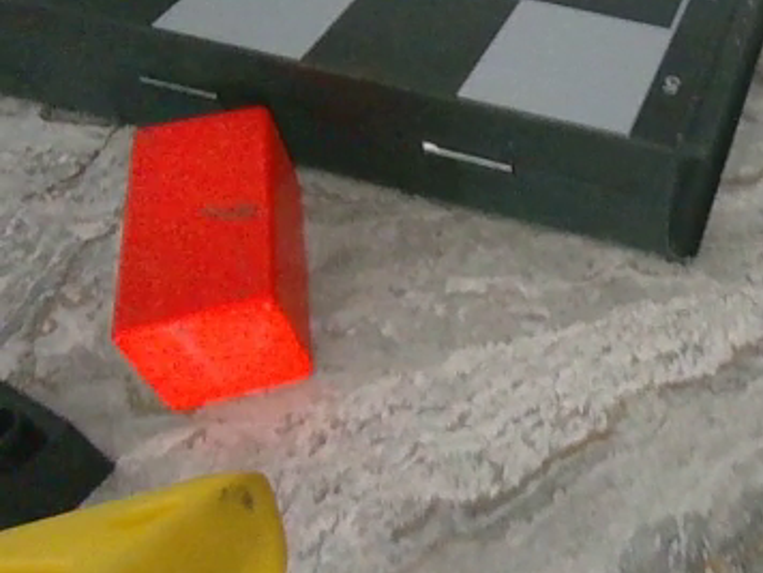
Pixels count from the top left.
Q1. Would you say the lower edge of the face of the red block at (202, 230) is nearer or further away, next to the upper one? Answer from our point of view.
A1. nearer

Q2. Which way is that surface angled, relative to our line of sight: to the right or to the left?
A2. to the left

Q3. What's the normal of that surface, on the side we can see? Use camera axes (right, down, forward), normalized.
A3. [-0.22, -0.56, -0.80]

